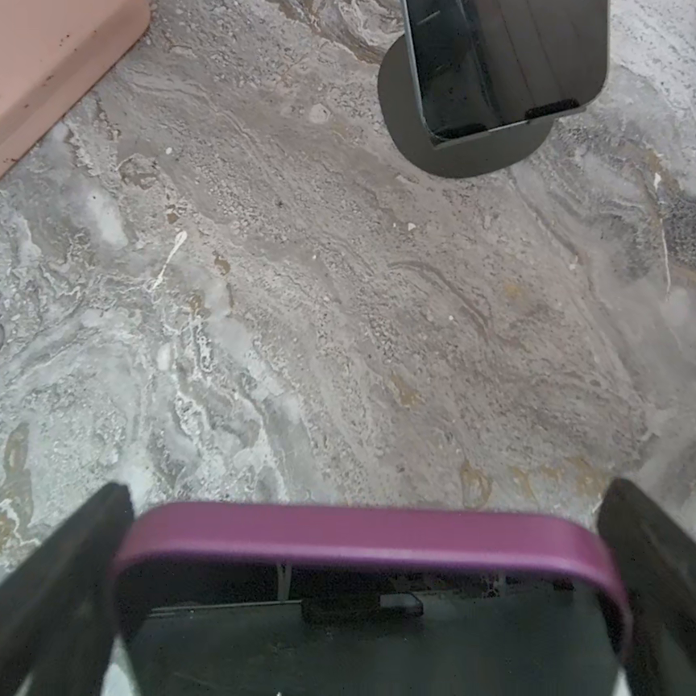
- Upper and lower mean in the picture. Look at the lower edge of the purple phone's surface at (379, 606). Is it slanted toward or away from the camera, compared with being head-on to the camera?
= away from the camera
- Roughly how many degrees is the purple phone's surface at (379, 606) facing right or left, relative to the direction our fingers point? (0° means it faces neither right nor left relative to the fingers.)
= 4 deg left
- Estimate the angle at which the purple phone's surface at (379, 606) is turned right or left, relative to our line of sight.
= 4 deg left
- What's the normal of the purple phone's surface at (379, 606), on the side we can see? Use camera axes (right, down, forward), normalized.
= (-0.08, 0.62, -0.78)
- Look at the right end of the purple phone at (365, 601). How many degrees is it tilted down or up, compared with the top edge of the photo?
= 2 deg down
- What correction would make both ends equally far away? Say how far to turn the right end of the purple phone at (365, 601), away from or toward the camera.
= turn it 4 deg away from the camera
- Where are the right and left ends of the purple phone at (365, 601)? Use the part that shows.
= (628, 611) and (105, 591)
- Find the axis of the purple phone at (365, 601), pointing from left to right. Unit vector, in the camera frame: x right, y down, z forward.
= (1.00, 0.01, -0.09)
